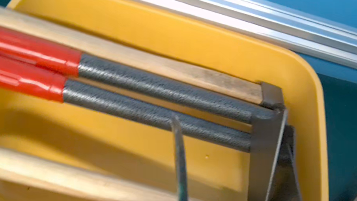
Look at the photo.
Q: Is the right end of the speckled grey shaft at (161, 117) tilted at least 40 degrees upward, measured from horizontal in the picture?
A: no
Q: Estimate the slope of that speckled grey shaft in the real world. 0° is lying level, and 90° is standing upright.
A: 10 degrees
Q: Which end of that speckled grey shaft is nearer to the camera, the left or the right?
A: the left end
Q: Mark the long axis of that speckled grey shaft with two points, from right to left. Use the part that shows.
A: (251, 143) and (63, 88)
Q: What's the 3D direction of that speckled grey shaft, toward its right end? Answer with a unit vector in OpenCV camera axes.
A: [0.94, 0.27, 0.21]
